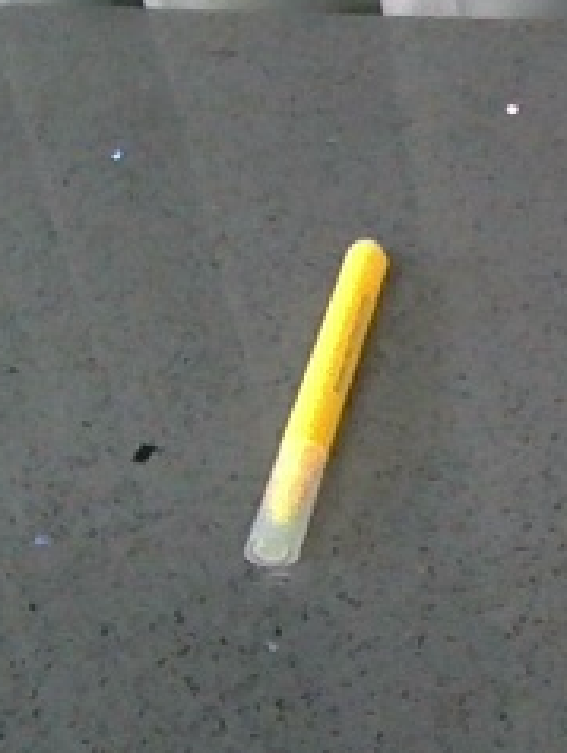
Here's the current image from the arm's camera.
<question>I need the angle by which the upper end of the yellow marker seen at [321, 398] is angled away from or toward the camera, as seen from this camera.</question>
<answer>away by 39 degrees</answer>
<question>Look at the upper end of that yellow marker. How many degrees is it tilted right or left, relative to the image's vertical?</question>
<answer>right by 18 degrees</answer>
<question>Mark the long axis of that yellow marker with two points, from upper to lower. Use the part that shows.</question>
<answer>[372, 242] and [267, 566]</answer>
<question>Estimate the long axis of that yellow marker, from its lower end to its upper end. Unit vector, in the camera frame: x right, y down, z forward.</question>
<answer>(0.23, -0.74, 0.63)</answer>
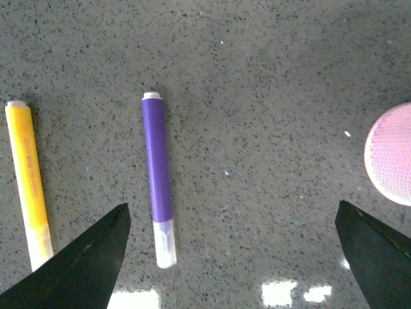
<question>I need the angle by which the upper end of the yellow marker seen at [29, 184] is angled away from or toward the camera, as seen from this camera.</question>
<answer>toward by 3 degrees</answer>
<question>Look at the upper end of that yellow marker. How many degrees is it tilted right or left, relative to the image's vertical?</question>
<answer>left by 8 degrees</answer>
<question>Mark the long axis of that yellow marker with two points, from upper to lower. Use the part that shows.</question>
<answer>[17, 100] and [42, 268]</answer>
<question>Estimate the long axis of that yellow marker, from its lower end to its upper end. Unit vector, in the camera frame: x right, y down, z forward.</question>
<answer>(-0.12, -0.99, -0.02)</answer>
